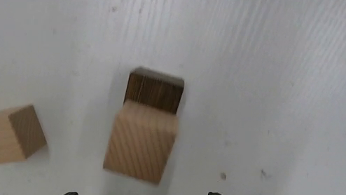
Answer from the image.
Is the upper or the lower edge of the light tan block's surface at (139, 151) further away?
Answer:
The lower edge.
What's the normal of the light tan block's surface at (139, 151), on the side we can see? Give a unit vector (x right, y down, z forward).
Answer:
[-0.03, 0.20, -0.98]
